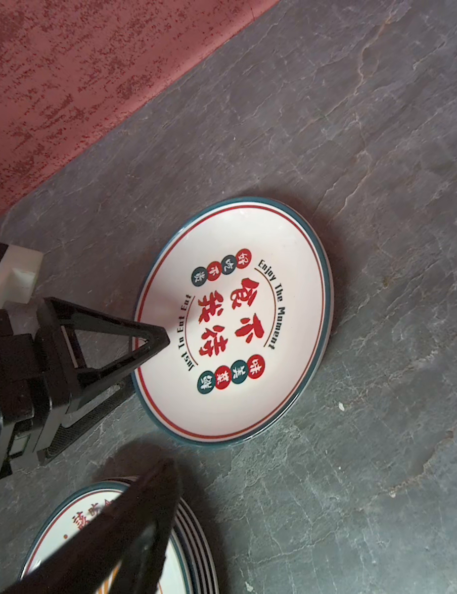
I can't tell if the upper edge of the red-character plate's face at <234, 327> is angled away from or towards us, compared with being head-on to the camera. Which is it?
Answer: away from us
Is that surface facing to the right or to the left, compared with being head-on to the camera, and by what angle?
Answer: to the left by 37 deg
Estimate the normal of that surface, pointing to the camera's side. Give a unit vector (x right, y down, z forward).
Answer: (-0.60, -0.27, -0.75)
